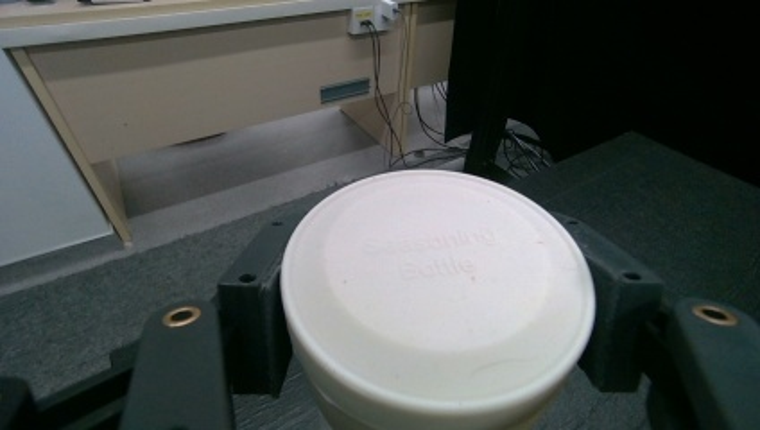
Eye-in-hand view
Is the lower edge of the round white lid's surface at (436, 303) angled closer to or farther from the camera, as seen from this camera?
Closer.

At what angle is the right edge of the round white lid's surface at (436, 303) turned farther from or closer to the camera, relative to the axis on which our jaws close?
0°.

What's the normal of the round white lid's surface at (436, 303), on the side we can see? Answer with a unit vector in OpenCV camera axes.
x=0.00, y=-0.74, z=-0.67

